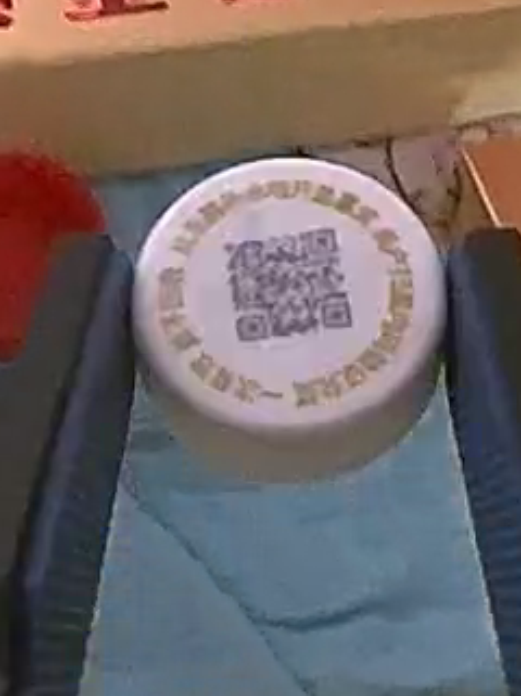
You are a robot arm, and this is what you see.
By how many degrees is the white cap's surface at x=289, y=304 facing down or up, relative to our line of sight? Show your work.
Normal (right, down, forward): (-0.06, -0.46, -0.89)
Result: 29 degrees up
